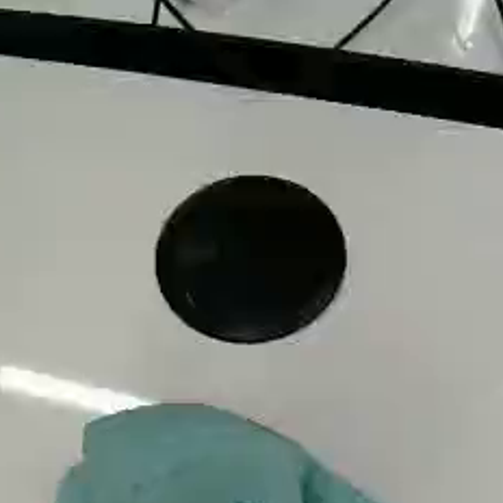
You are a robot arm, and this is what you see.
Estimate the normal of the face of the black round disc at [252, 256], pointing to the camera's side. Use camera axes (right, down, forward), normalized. [-0.04, -0.63, -0.77]
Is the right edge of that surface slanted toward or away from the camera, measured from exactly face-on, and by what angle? toward by 3 deg
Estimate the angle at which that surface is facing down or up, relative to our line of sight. up by 39 deg
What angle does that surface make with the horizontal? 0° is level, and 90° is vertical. 1 deg
